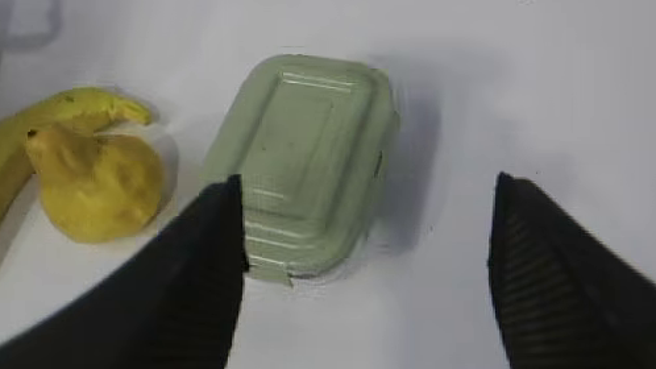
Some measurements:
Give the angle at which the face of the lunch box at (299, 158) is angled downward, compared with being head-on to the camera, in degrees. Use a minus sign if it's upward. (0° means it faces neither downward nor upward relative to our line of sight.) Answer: -32
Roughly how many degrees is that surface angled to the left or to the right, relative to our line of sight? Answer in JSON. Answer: {"direction": "left", "degrees": 12}
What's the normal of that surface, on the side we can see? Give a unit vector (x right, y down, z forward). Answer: x=-0.15, y=-0.49, z=-0.86
